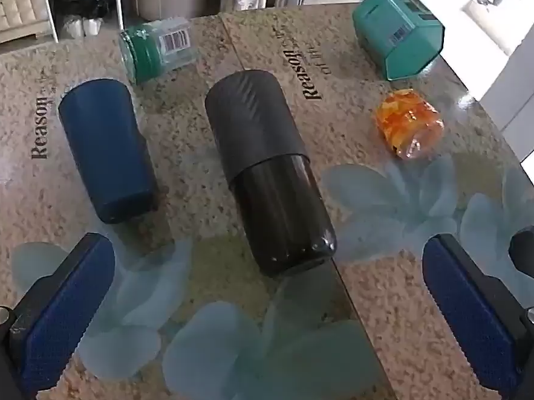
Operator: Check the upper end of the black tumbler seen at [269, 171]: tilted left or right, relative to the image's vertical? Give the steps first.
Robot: Ends: upper [238, 71]; lower [301, 270]
Result: left
